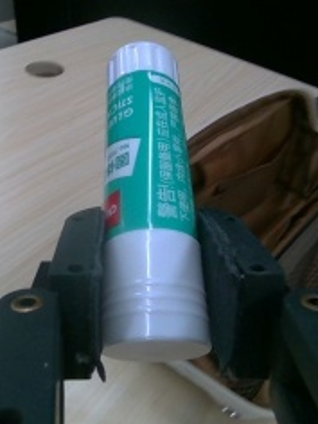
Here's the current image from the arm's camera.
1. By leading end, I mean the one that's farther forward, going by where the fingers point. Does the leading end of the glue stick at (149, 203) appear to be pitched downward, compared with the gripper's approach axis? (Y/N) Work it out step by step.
Ends: upper (140, 42); lower (158, 362)
Axis, lower to upper (right, down, forward): [-0.06, -0.85, 0.53]
Fingers: [-0.11, -0.29, 0.95]
Result: N
